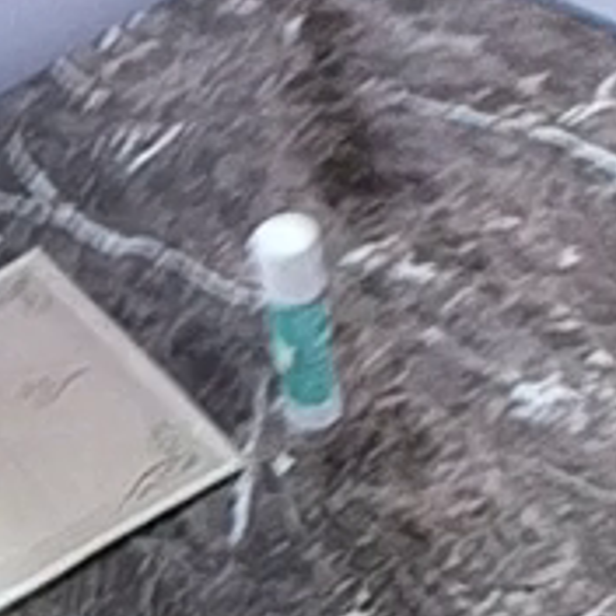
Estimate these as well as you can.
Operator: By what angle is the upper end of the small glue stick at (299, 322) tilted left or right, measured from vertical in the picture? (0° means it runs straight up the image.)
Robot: 8° left
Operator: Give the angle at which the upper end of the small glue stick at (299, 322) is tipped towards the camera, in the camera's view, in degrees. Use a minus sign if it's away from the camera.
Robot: 40
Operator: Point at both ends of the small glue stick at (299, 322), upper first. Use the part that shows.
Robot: (281, 215) and (314, 430)
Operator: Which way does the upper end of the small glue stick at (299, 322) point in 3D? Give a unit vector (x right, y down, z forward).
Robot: x=-0.10, y=-0.77, z=-0.63
